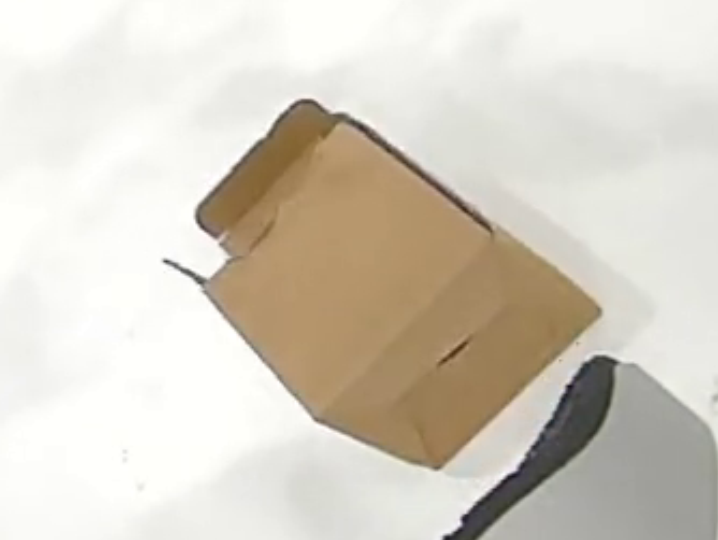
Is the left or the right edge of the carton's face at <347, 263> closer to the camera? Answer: Right
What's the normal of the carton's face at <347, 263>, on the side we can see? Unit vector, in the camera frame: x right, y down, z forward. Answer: [-0.53, -0.32, -0.78]
